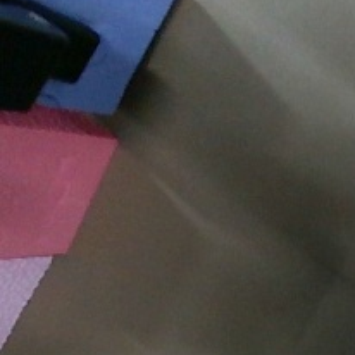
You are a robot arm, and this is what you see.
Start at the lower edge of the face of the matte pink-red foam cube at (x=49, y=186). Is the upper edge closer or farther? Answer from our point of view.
Closer

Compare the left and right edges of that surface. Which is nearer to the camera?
The left edge

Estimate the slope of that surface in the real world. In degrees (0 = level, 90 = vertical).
88°

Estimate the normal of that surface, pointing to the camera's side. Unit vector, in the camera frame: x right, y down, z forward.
[0.68, 0.54, -0.49]

